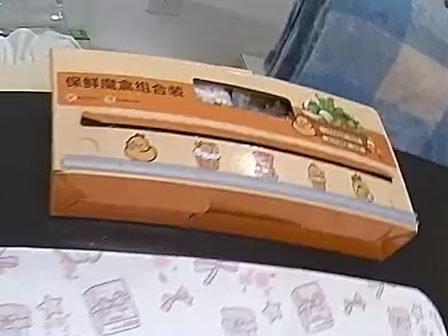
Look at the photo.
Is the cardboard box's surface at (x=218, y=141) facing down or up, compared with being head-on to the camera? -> up
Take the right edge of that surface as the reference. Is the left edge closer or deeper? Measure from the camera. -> closer
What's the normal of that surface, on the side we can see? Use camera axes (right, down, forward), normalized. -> [0.34, -0.57, -0.75]
